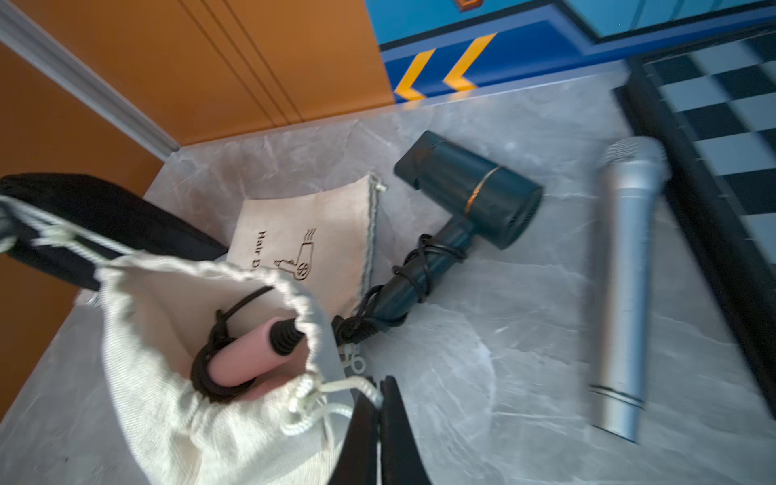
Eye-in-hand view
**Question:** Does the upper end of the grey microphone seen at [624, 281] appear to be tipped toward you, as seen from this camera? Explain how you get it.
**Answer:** Ends: upper [630, 137]; lower [617, 435]
Axis, lower to upper (right, down, forward): [0.31, -0.90, 0.30]
Result: No

